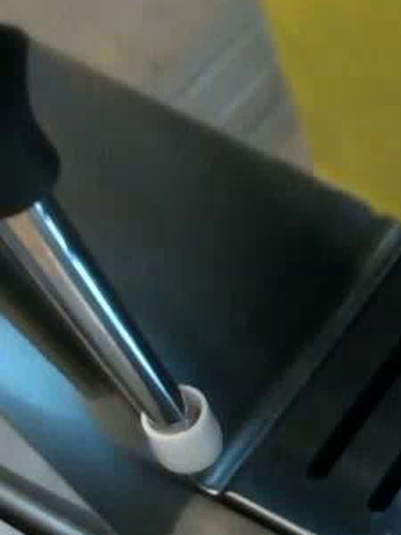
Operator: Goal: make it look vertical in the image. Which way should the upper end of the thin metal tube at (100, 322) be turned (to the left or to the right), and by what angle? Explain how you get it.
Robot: Ends: upper (20, 211); lower (176, 425)
Result: Turn it to the right by 36°.
